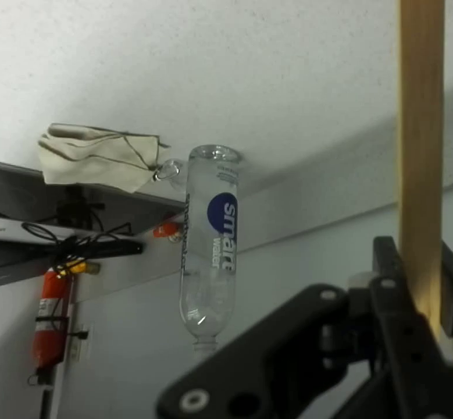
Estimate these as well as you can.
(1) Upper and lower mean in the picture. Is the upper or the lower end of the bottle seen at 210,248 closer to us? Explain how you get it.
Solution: Ends: lower 206,356; upper 215,145
Axis, upper to lower (right, down, forward): [-0.03, 0.96, -0.28]
Result: Lower.
